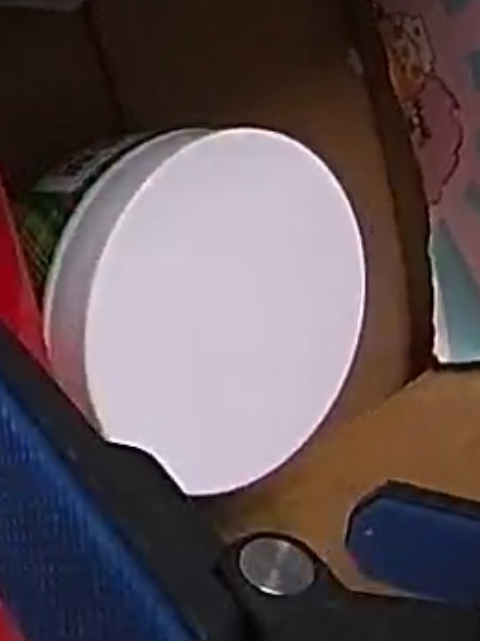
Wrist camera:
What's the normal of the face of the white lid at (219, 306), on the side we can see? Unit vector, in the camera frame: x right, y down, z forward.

[0.58, 0.12, -0.81]

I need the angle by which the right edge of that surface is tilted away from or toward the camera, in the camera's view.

away from the camera by 35 degrees

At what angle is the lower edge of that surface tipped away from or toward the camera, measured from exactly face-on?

away from the camera by 7 degrees

